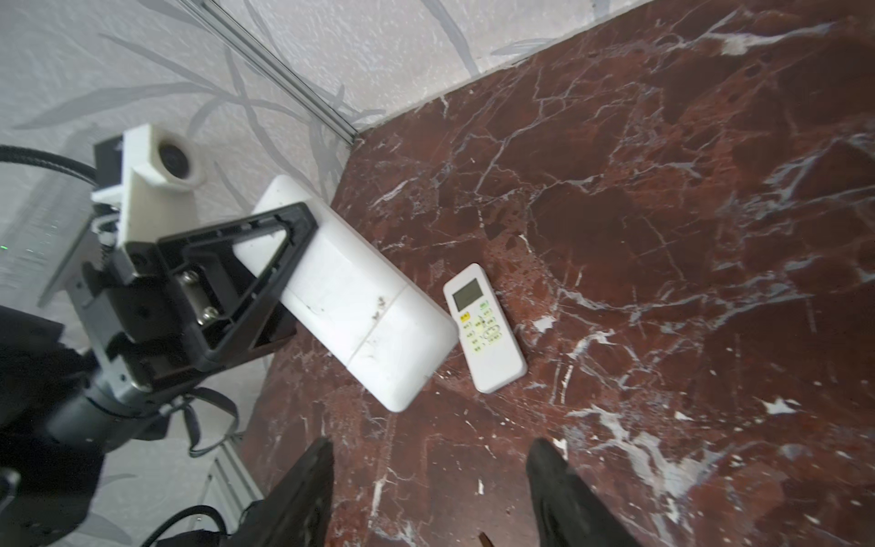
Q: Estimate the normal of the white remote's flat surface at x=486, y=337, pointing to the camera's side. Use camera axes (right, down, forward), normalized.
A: [-0.61, -0.37, -0.70]
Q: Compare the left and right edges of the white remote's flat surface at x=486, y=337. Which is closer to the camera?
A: Right.
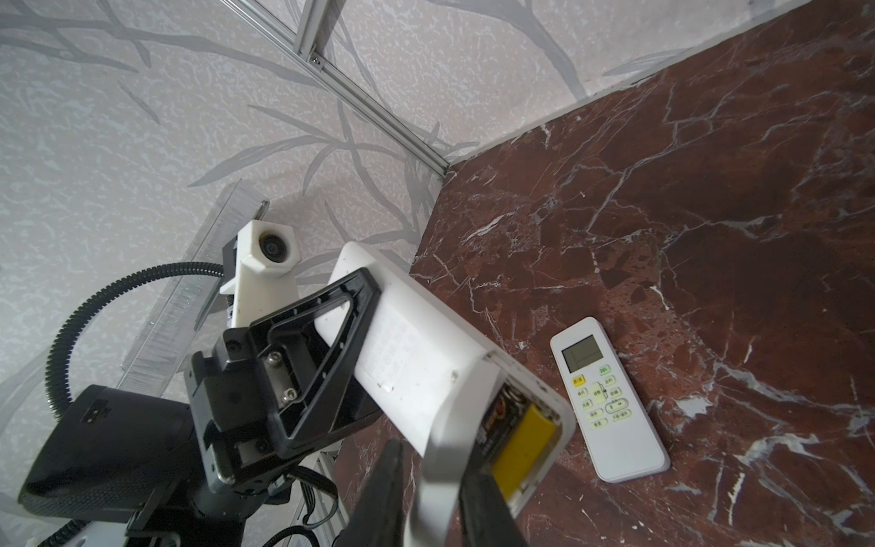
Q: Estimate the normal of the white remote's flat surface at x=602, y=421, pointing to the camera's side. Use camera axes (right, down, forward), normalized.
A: [-0.76, -0.42, -0.50]
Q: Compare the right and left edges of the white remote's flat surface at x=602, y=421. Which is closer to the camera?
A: Right.
